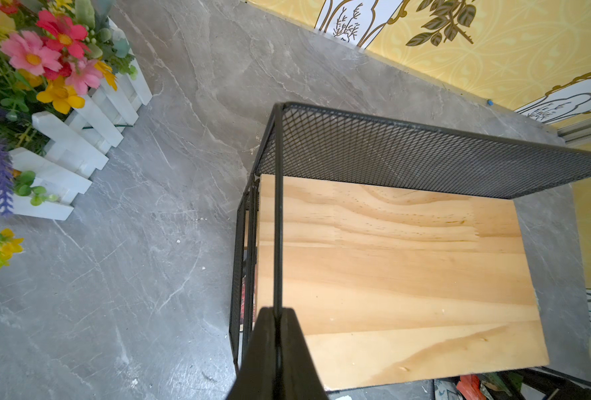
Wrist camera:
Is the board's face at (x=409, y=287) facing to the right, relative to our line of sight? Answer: yes
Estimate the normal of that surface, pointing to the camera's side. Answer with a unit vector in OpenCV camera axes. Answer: (0.32, -0.23, -0.92)
